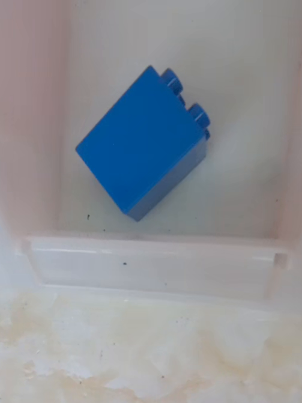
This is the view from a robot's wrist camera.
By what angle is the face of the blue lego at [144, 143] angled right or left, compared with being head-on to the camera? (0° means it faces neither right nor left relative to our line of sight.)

9 degrees left

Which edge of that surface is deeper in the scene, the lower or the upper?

The upper edge

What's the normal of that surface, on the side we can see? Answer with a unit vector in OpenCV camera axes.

x=-0.13, y=-0.15, z=-0.98

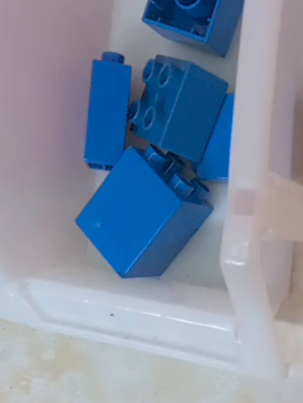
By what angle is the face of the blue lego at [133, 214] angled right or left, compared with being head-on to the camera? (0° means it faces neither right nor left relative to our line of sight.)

30 degrees left

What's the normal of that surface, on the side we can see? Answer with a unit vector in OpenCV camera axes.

x=-0.47, y=-0.04, z=-0.88

